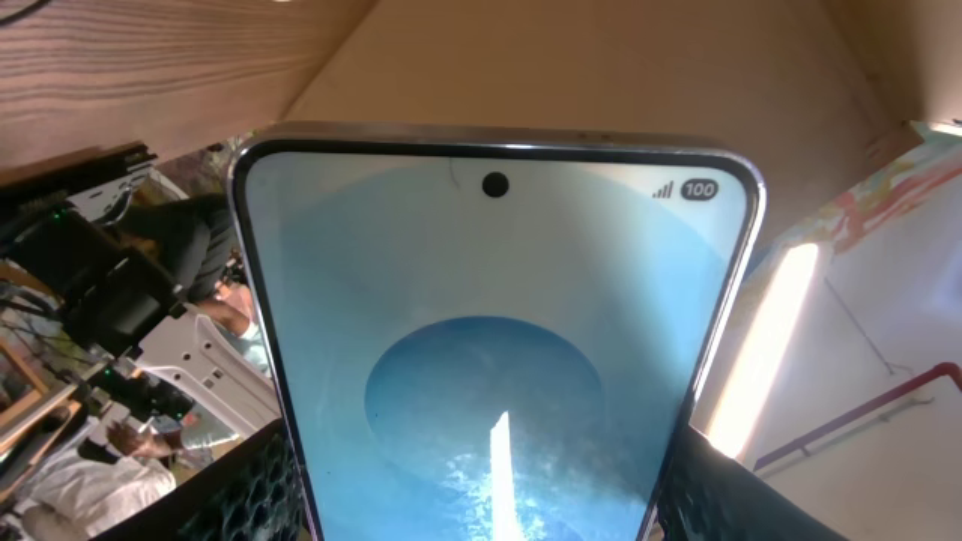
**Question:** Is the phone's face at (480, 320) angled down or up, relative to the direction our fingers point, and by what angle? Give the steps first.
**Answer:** Normal (right, down, forward): x=-0.03, y=0.46, z=-0.89
Fingers: x=0.00, y=-0.44, z=0.90
Result: 1° down.

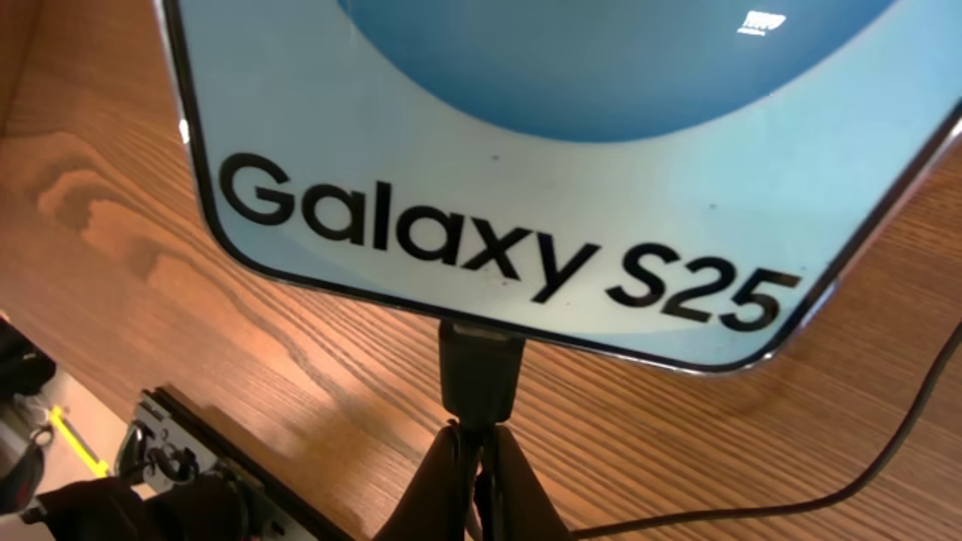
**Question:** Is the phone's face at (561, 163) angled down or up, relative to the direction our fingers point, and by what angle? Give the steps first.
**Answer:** Normal (right, down, forward): x=-0.14, y=0.58, z=-0.80
Fingers: x=0.00, y=-0.42, z=0.91
Result: 11° down.

